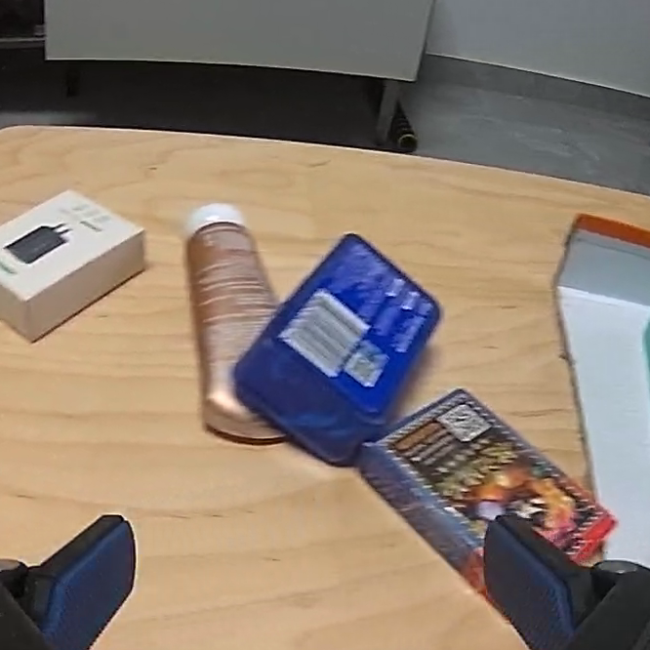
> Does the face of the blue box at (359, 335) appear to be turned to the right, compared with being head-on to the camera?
yep
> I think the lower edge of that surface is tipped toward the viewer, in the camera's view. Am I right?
yep
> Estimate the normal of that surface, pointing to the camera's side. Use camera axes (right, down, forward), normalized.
x=0.48, y=-0.55, z=-0.69
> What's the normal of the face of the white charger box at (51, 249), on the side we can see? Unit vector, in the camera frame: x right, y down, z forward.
x=0.15, y=-0.74, z=-0.66
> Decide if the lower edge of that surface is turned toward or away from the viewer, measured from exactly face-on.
toward the viewer
